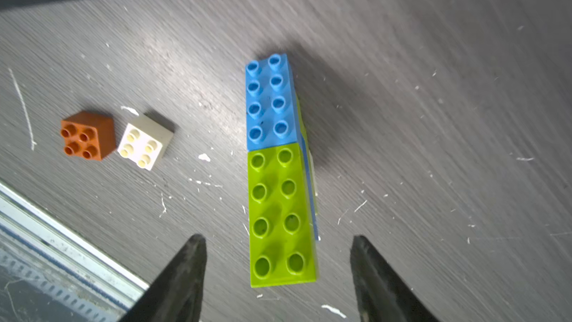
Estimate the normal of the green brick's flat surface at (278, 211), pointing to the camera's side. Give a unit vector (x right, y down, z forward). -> [-0.21, -0.29, -0.93]
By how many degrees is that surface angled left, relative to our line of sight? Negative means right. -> 14
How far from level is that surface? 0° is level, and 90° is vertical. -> 50 degrees
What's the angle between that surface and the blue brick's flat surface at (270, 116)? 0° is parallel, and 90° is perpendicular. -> 1 degree
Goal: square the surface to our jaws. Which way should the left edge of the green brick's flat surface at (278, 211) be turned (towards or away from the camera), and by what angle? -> Turn it 11 degrees towards the camera
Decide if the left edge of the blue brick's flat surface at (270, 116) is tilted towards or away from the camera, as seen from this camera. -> Away from the camera
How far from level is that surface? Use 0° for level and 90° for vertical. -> 51 degrees
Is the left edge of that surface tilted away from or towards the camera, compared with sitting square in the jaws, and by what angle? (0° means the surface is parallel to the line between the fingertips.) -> 12 degrees away from the camera
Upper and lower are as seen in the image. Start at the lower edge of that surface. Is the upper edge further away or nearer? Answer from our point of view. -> Further away
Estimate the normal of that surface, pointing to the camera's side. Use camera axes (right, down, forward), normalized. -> [-0.22, -0.31, -0.92]
